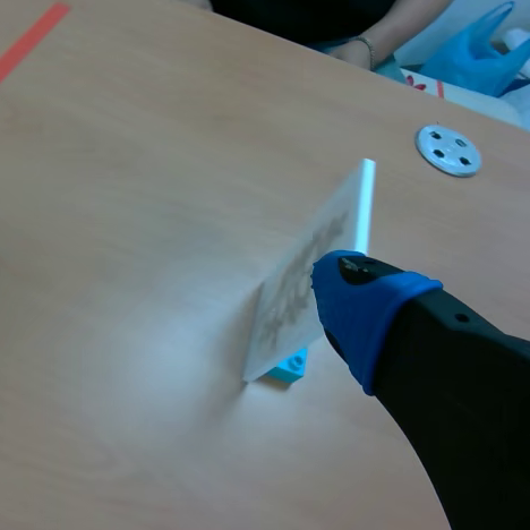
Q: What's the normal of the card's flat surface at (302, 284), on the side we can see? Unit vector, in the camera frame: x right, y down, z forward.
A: [-0.92, -0.33, -0.22]
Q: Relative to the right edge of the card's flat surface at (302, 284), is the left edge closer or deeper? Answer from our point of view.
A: Deeper
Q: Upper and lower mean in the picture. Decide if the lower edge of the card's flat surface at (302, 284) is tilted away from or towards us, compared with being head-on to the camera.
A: Towards us
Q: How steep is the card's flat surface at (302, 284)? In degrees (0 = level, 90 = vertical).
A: 88°
